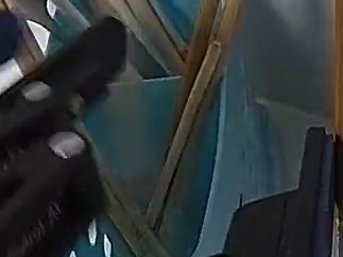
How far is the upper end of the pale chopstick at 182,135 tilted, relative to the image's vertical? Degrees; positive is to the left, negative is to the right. -21
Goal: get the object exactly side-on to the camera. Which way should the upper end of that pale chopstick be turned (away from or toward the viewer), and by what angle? turn it 31 degrees away from the viewer
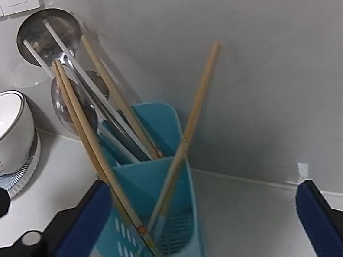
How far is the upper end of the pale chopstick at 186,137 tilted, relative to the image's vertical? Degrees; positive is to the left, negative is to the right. -19
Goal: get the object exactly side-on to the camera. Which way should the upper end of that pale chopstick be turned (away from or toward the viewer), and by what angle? turn it 13 degrees away from the viewer
